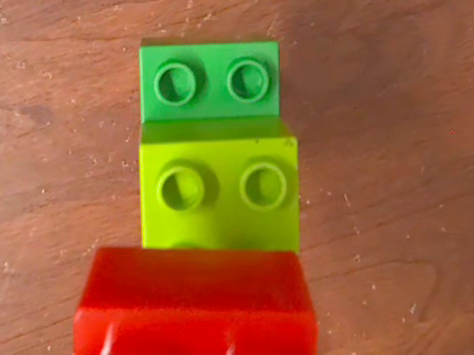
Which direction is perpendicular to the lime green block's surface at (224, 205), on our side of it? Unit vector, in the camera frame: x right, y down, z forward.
[0.10, 0.22, -0.97]
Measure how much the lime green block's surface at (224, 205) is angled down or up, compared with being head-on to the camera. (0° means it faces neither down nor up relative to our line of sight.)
down by 15°
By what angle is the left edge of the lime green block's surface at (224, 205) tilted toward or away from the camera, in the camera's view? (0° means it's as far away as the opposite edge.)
toward the camera by 5°
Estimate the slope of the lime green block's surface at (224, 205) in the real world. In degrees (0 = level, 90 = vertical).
4°
